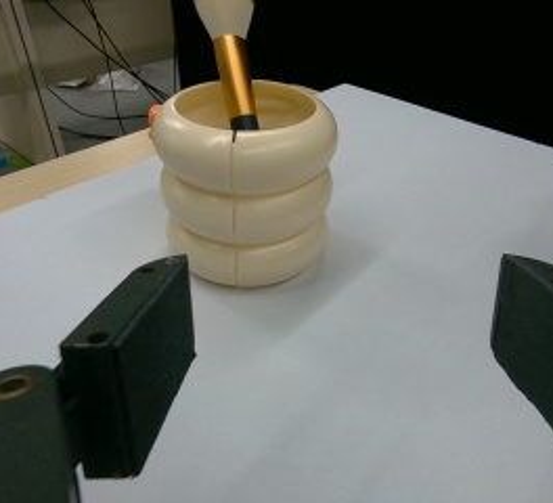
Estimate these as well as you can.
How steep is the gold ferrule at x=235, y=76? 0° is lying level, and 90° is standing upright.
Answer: 48 degrees.
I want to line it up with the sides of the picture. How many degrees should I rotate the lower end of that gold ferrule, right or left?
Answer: Turn it 10 degrees left.
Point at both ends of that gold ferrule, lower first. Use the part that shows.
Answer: x=242, y=116 and x=227, y=35
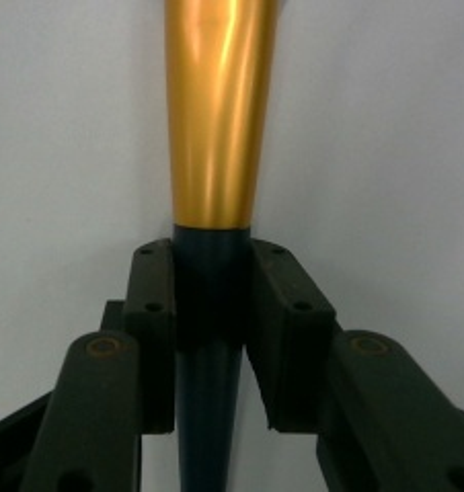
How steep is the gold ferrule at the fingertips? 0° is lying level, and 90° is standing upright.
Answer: 5 degrees.
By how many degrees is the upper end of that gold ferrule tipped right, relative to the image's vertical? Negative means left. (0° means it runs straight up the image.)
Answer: 1
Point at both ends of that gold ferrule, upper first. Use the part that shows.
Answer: x=218, y=0 and x=212, y=229
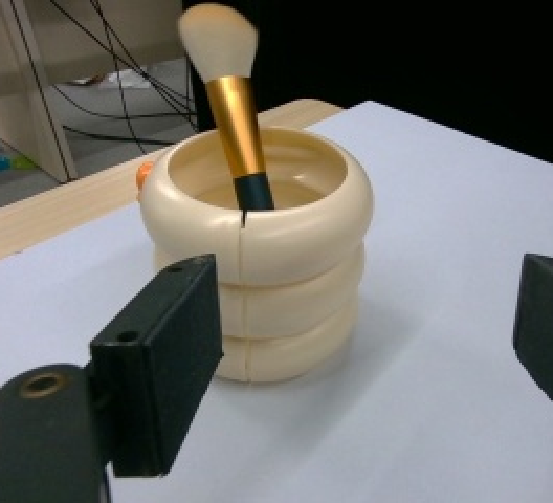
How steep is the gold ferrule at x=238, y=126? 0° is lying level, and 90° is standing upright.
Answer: 56 degrees.
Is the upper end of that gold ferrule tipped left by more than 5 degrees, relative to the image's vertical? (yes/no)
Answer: Yes.
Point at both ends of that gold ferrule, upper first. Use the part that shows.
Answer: x=226, y=76 and x=249, y=174
